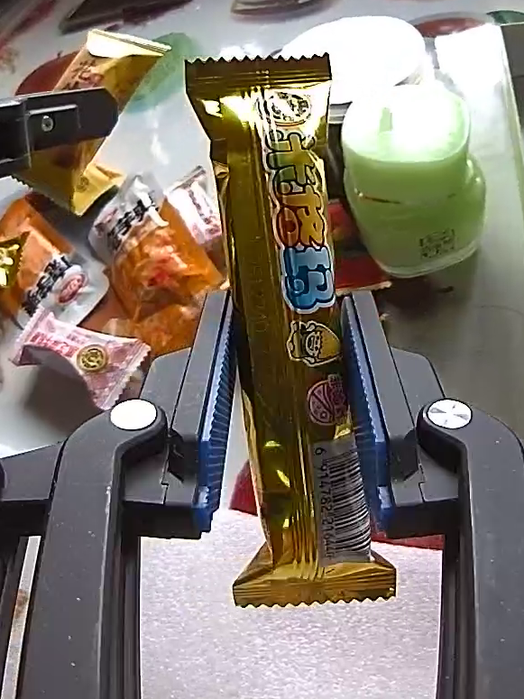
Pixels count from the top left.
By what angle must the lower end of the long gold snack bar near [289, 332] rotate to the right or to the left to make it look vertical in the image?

turn it left by 7 degrees

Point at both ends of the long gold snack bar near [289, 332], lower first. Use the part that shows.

[324, 606] and [256, 54]

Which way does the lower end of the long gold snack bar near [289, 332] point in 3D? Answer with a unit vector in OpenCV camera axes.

(0.11, 0.99, 0.02)

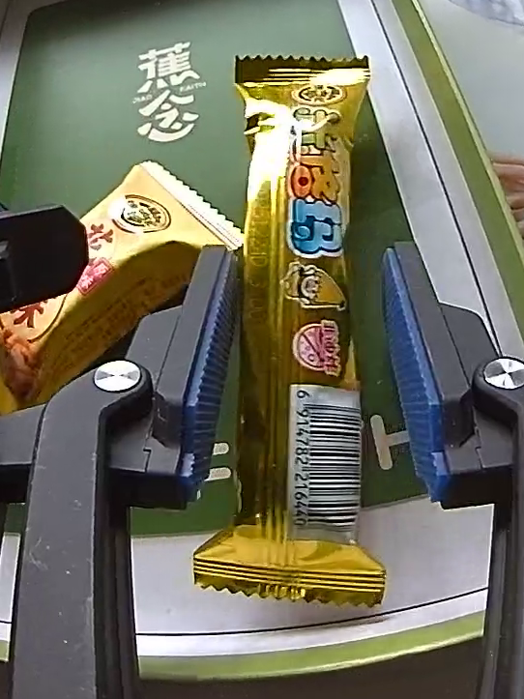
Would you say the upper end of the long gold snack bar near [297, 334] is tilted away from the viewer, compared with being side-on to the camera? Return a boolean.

true

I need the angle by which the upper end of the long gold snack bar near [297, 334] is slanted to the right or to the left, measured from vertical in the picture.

right by 1 degree

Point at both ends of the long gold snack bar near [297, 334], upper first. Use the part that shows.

[302, 57] and [291, 606]

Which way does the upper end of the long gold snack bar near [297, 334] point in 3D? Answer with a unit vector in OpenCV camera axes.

(0.04, -0.97, 0.25)

